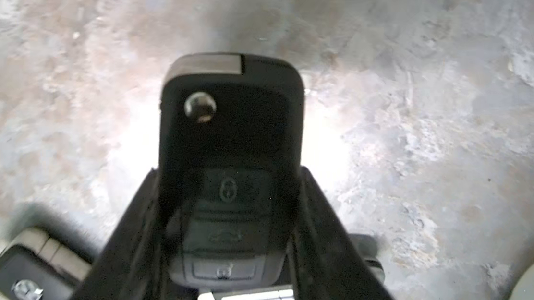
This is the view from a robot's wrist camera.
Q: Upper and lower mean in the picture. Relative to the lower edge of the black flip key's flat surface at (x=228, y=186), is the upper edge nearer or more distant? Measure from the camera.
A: Nearer
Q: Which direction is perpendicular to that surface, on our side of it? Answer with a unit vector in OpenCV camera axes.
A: x=0.15, y=0.42, z=-0.90
